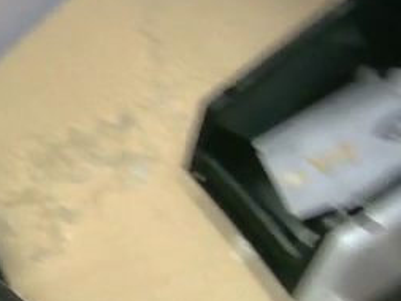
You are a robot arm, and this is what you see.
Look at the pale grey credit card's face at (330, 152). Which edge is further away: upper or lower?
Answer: upper
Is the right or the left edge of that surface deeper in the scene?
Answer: left
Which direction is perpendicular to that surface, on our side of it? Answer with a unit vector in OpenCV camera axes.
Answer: x=-0.33, y=-0.45, z=-0.83
